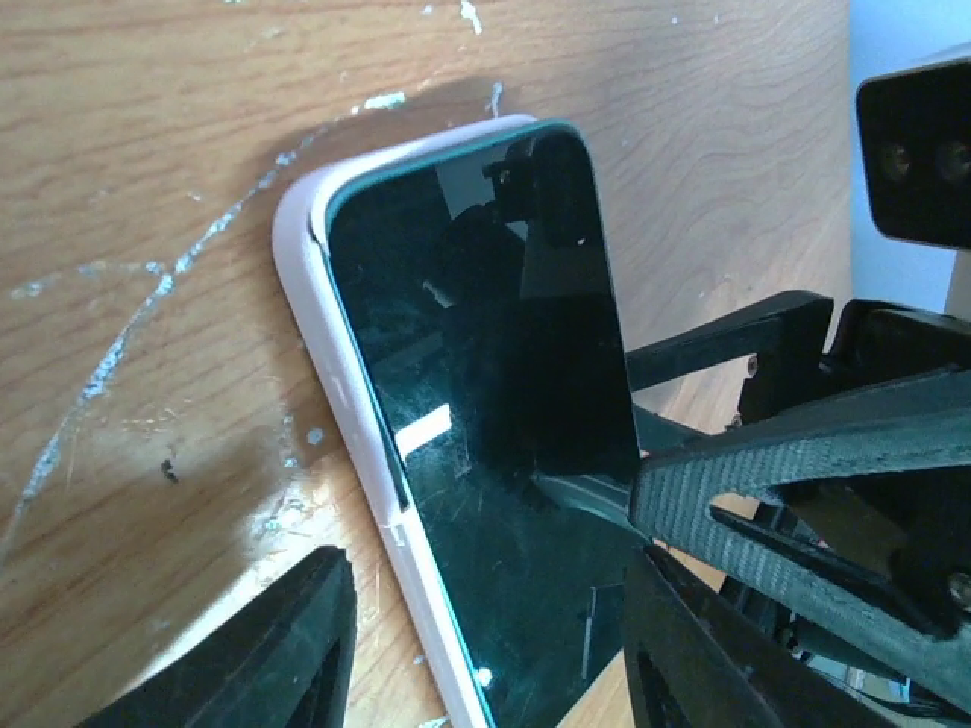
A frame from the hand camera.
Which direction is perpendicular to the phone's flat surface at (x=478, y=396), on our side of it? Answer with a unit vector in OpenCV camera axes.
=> (0.66, 0.12, -0.74)
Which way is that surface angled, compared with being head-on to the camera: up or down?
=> down
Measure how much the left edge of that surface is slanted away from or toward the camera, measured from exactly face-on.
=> 41° toward
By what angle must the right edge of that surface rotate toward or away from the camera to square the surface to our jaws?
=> turn it 42° toward the camera
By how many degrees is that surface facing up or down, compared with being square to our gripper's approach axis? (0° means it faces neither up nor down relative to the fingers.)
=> 15° up
